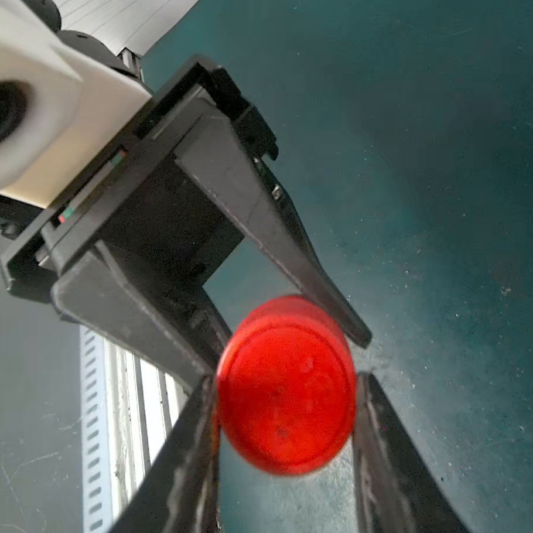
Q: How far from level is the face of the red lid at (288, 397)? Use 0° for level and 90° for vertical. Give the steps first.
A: Normal (right, down, forward): [-0.09, 0.15, -0.98]
Up: [-0.55, -0.22, -0.81]
Result: 35°.
